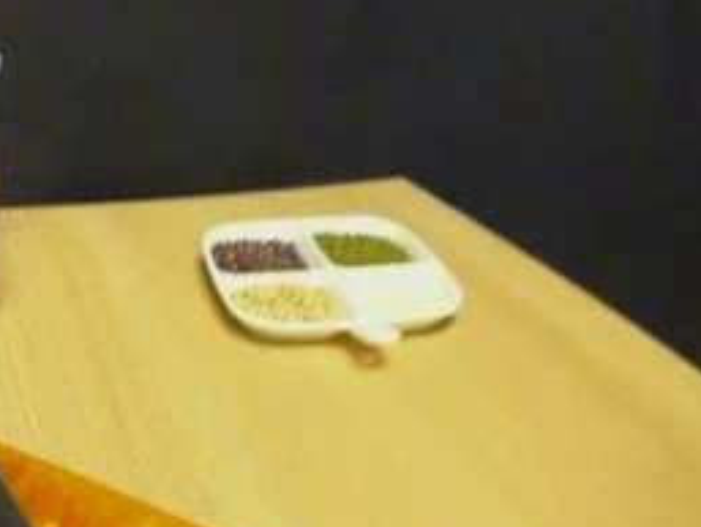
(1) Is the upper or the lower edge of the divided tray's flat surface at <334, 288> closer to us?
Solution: lower
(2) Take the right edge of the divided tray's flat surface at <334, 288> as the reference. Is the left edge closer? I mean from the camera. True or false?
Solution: true
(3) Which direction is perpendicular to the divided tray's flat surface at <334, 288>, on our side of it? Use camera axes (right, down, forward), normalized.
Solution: (0.19, -0.88, -0.42)
